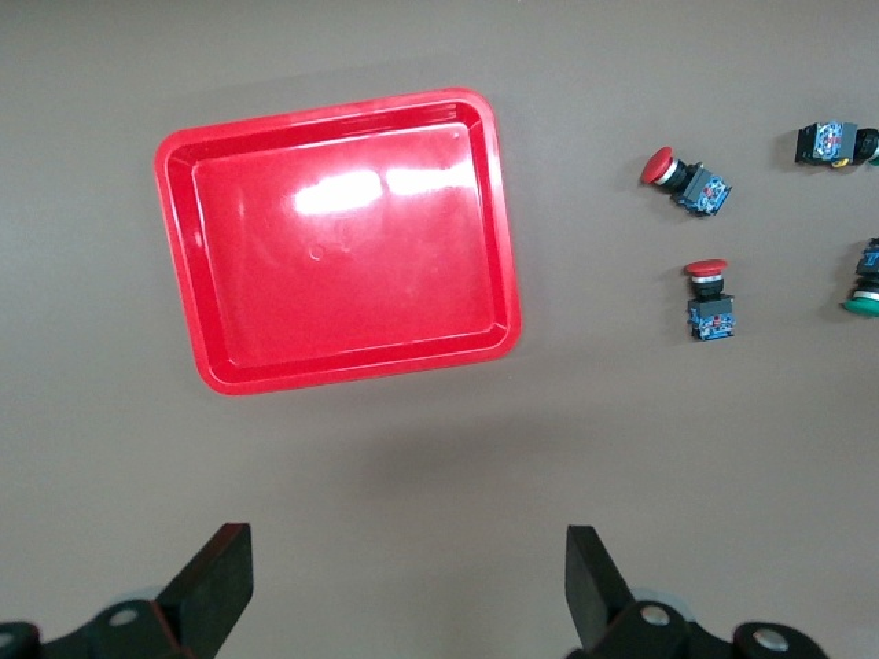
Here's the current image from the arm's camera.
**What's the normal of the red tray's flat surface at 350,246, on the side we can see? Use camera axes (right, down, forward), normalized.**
(-0.01, 0.13, -0.99)

